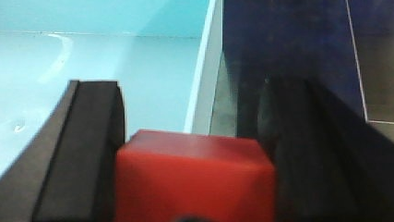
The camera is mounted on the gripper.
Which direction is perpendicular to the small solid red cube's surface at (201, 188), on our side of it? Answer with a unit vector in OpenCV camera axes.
x=-0.11, y=0.22, z=-0.97
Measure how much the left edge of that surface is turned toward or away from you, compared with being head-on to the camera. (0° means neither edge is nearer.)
Away from me by 6 degrees
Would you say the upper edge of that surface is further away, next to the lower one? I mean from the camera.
No
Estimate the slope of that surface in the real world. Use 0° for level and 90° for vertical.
52 degrees
